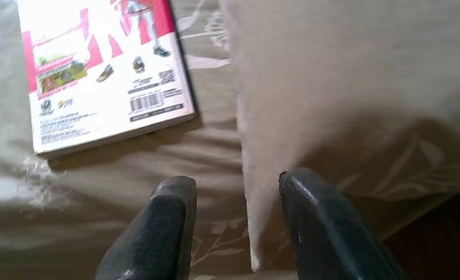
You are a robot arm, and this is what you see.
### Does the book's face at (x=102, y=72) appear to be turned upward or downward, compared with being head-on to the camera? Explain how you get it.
Normal (right, down, forward): (-0.10, -0.33, -0.94)
Result: Up

